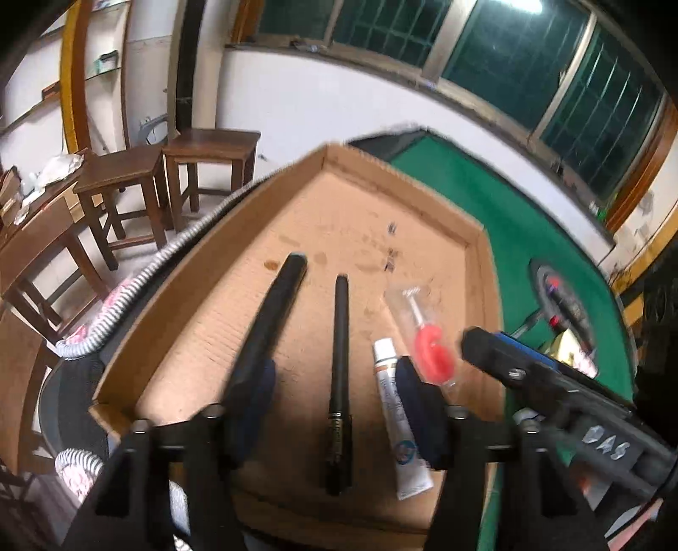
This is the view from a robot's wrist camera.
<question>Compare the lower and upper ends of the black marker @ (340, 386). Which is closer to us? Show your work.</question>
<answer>Ends: upper (341, 274); lower (339, 495)
Axis, lower to upper (right, down, forward): (0.01, -0.78, 0.62)
Result: Lower.</answer>
